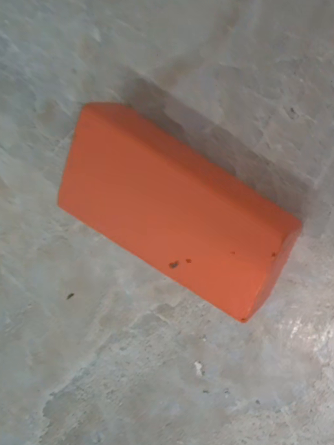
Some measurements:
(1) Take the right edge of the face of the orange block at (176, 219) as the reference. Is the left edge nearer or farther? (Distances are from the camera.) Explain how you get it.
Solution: Normal (right, down, forward): [-0.55, 0.25, -0.79]
Result: farther
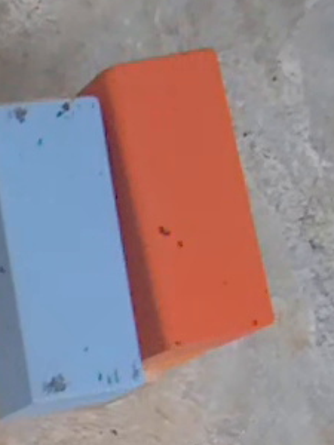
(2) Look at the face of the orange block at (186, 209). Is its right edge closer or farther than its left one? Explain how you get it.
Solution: Normal (right, down, forward): [0.60, -0.34, -0.72]
Result: farther
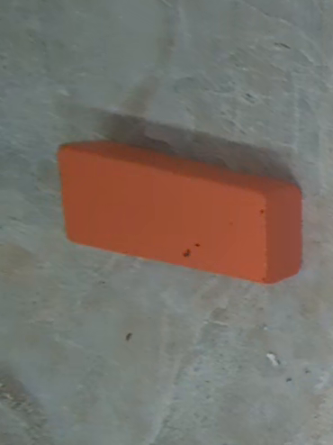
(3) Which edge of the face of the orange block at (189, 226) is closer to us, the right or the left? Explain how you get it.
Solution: Normal (right, down, forward): [-0.67, 0.24, -0.70]
Result: right
